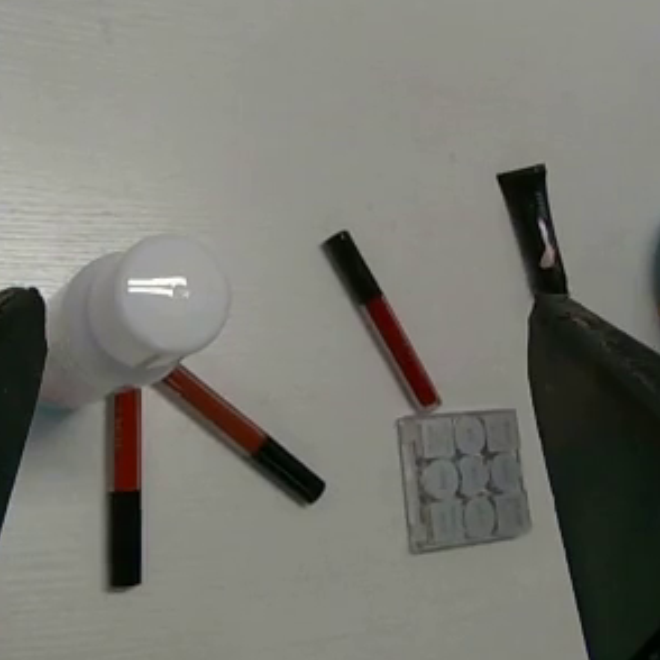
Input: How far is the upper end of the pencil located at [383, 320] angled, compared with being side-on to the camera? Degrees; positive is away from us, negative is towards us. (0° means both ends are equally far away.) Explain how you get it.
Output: Ends: upper [334, 235]; lower [434, 408]
Axis, lower to upper (right, down, forward): [-0.50, -0.86, -0.13]
Result: -9
